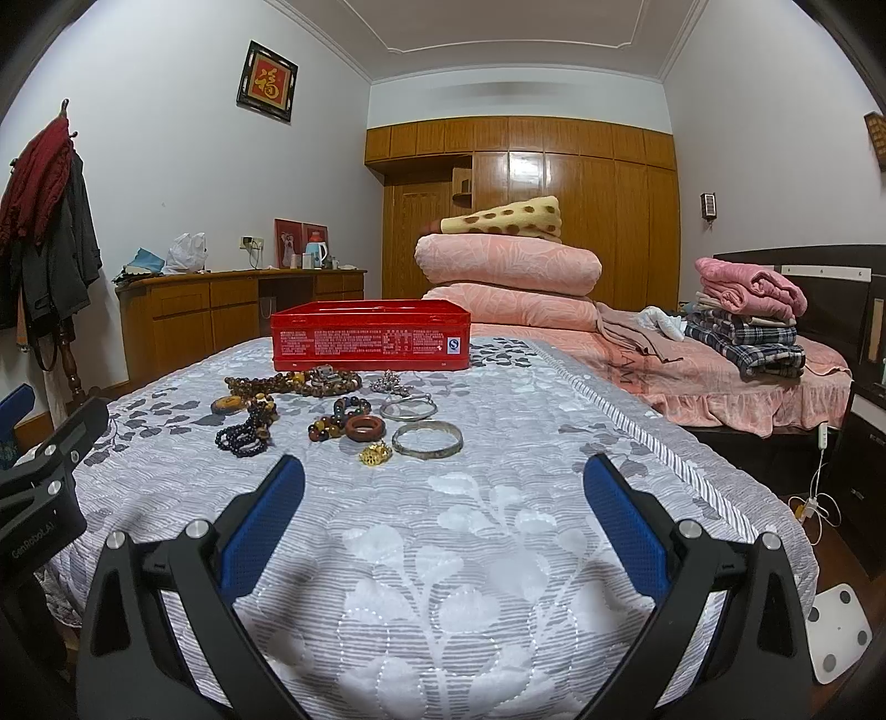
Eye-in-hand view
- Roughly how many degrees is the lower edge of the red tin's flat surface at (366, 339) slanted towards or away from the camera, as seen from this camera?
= Away by 9 deg
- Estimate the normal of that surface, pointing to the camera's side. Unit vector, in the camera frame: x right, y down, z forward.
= [0.13, 0.22, -0.97]
